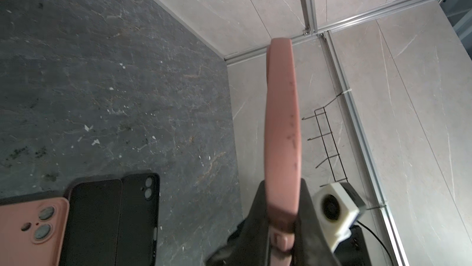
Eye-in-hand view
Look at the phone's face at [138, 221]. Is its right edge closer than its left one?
No

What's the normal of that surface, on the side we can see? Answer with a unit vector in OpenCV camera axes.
[0.90, -0.20, -0.40]

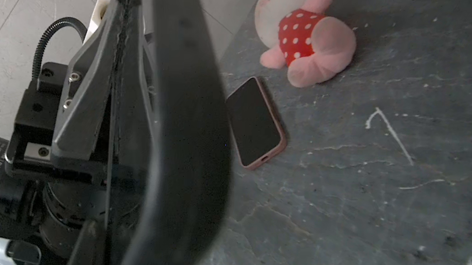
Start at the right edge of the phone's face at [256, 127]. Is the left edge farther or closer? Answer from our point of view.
Farther

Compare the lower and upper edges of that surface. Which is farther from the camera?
Upper

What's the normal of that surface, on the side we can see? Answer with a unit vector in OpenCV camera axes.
[-0.65, -0.44, -0.62]

